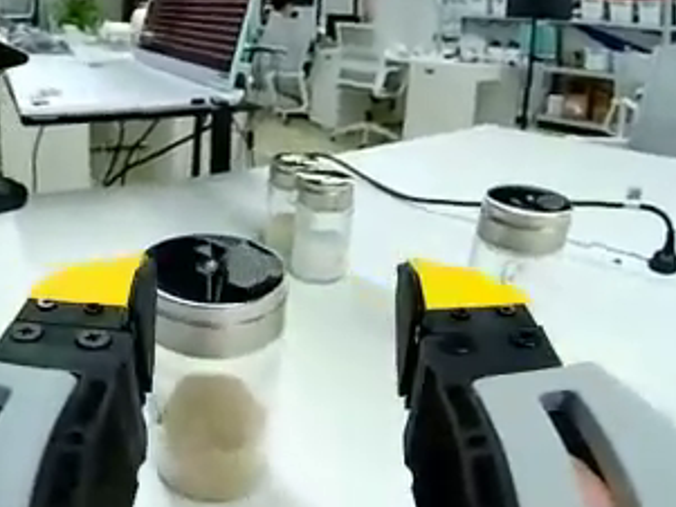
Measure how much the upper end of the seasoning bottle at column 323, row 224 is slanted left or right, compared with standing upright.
left by 2°

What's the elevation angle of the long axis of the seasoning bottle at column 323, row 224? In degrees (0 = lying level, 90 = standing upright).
86°

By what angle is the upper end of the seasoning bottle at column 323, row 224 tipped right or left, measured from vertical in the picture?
right by 3°

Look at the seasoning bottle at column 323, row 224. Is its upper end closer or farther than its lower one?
closer

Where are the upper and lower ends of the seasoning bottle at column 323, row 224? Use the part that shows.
column 326, row 167 and column 319, row 281

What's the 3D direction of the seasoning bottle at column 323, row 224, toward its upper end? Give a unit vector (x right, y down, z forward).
[0.05, -0.91, -0.41]

